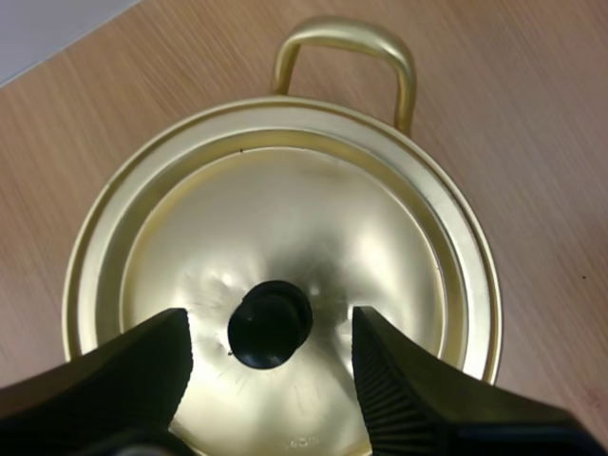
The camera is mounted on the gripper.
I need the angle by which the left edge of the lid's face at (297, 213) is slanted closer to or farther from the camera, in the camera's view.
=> farther by 7°
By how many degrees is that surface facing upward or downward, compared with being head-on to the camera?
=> up by 5°
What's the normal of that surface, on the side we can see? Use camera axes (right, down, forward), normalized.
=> x=-0.10, y=-0.05, z=-0.99
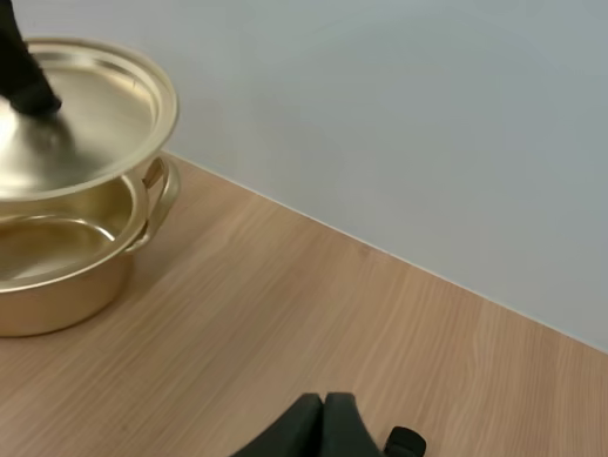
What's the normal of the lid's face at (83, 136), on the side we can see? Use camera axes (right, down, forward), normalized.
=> x=0.10, y=-0.59, z=-0.80
